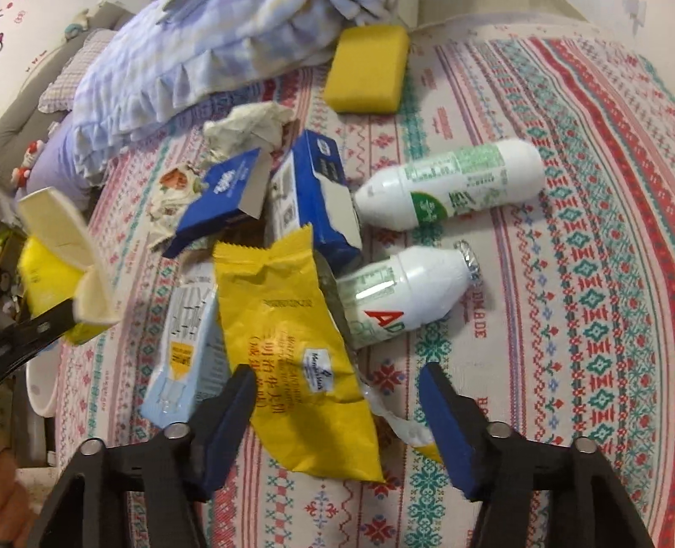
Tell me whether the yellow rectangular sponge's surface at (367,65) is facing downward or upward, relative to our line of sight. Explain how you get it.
Normal (right, down, forward): [-0.31, -0.08, -0.95]
Result: Up
